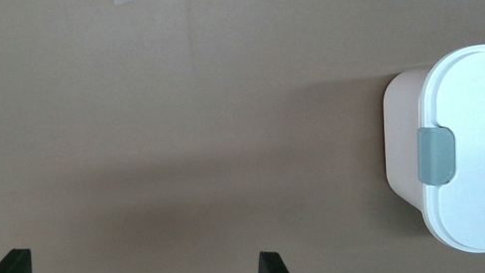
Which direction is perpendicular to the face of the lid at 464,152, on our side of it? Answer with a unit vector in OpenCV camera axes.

(0.19, 0.19, -0.96)

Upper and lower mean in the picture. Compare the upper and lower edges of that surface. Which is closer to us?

upper

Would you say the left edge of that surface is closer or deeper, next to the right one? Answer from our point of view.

closer

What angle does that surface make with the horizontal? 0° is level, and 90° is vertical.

1°

